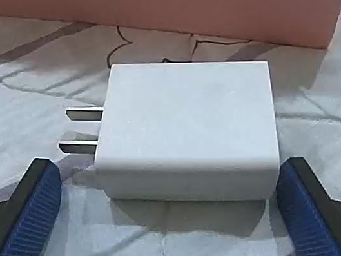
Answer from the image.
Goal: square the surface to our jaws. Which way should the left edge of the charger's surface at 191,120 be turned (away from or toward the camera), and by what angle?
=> Turn it 5° toward the camera.
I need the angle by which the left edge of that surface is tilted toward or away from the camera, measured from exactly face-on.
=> 2° away from the camera.
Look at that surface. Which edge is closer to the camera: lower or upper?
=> The lower edge.
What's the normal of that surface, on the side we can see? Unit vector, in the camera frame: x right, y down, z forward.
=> [-0.07, -0.55, -0.83]
